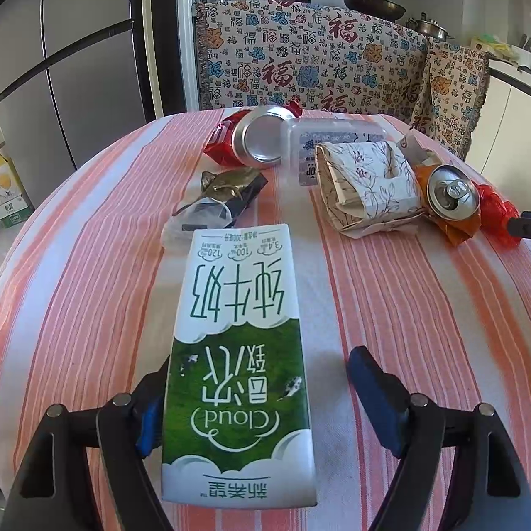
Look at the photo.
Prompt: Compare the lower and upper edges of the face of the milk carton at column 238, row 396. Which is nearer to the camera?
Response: The lower edge.

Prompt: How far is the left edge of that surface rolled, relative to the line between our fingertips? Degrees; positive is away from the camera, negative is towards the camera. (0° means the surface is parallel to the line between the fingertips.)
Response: 4

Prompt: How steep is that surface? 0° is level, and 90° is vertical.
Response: 5°.

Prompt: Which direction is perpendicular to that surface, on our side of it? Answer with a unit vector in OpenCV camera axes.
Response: x=-0.07, y=-0.68, z=-0.73

